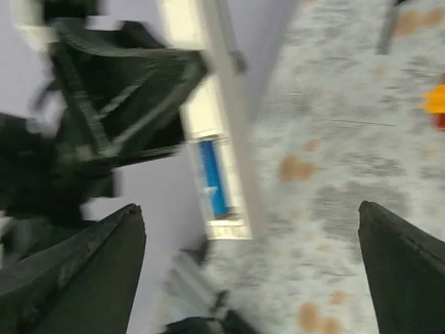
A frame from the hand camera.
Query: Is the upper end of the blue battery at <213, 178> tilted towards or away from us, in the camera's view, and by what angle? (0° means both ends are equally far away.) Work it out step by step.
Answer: Ends: upper <206, 140>; lower <220, 217>
Axis, lower to upper (right, down, forward): [-0.19, -0.98, -0.09]
Result: towards us by 6°
